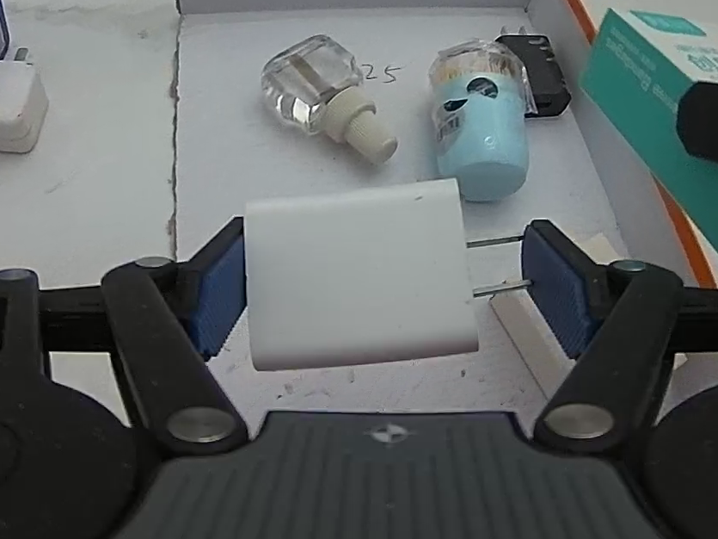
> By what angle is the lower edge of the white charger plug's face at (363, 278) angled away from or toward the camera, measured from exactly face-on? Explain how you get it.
Normal (right, down, forward): (-0.08, -0.15, -0.99)
Result: toward by 8°
